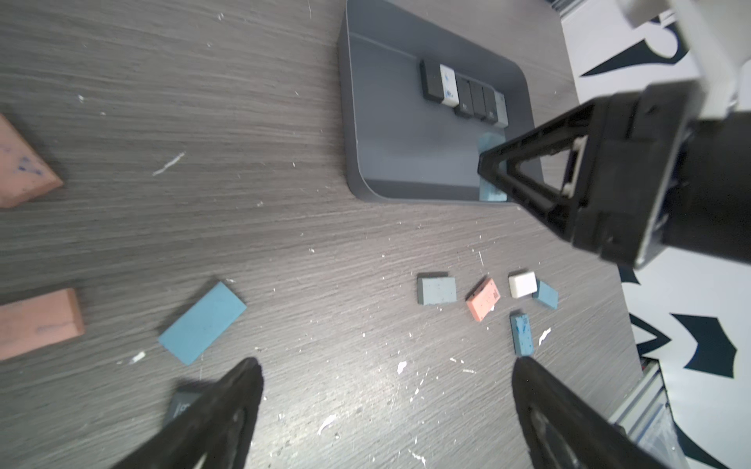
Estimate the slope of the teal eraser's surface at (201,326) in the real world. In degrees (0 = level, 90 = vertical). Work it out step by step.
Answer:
Normal (right, down, forward): [0.48, -0.12, -0.87]
Up: [0.48, -0.14, -0.87]
Result: 1 degree
